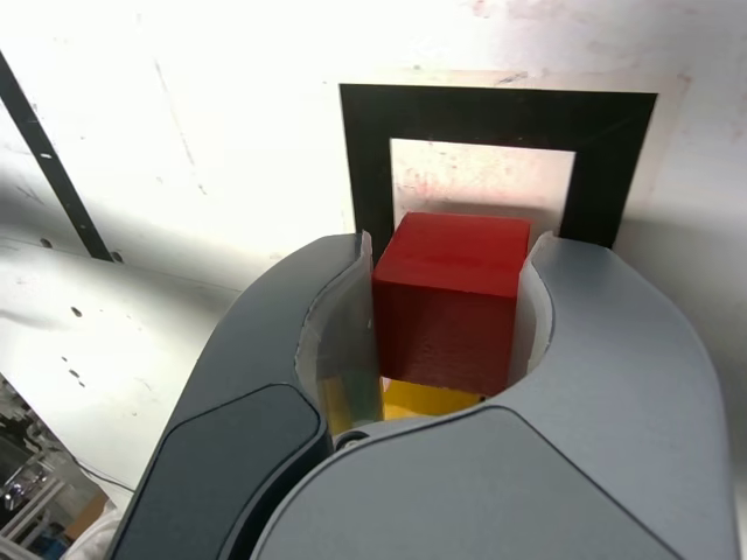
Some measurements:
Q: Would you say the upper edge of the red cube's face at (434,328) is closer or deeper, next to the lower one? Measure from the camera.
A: closer
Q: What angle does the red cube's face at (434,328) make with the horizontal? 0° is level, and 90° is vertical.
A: 7 degrees
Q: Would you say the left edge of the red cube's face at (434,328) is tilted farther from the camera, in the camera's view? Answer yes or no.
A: yes
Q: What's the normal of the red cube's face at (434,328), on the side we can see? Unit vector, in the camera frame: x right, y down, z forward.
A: [-0.32, 0.51, -0.80]
